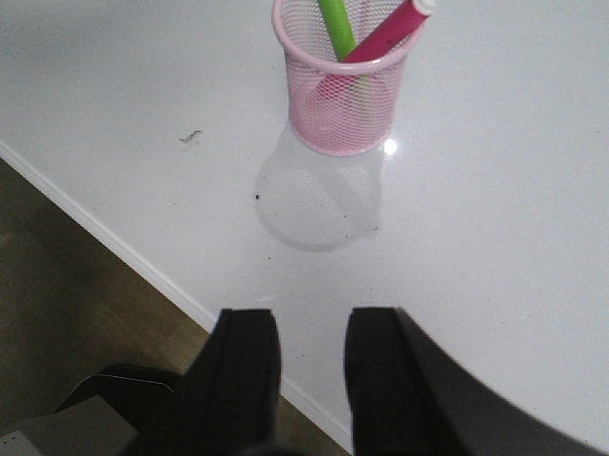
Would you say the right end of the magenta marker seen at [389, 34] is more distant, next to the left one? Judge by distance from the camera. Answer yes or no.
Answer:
No
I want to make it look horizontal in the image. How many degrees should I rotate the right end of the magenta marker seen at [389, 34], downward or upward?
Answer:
Turn it 34° downward
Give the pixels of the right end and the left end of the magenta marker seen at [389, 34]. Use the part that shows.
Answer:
[436, 3] and [345, 64]
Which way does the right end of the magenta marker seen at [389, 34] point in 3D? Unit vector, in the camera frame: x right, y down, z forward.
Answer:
[0.64, -0.22, -0.74]
